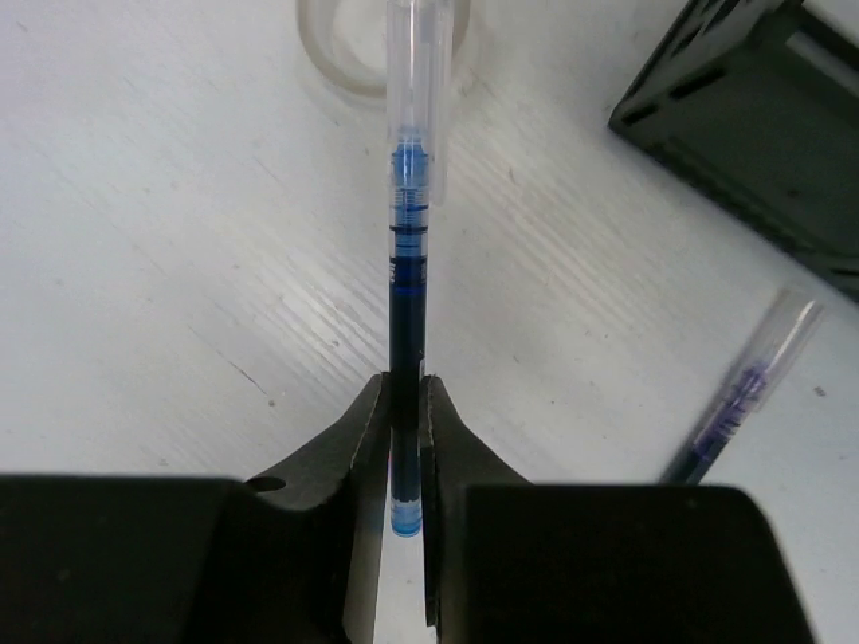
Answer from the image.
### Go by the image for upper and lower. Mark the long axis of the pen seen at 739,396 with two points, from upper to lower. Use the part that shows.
809,296 and 674,489

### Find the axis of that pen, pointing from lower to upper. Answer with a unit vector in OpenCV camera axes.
(0.52, -0.85, -0.10)

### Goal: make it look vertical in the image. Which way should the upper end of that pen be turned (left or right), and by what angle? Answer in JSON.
{"turn": "left", "degrees": 35}

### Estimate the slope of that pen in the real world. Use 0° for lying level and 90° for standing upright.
5°

